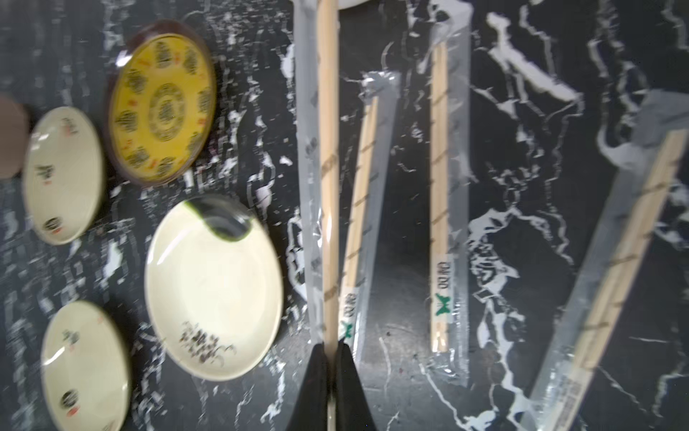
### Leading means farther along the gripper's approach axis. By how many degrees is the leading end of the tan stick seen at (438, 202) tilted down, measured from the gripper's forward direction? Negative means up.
-62

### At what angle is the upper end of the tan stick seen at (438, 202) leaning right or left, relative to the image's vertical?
0°

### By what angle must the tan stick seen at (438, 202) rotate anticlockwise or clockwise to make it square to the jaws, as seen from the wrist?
0°

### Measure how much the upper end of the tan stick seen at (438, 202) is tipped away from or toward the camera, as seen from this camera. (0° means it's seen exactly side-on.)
6° away

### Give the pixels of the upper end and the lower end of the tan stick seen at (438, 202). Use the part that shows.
(437, 43) and (439, 353)

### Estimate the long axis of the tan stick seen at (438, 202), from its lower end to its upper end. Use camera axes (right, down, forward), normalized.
(0.00, -1.00, 0.03)

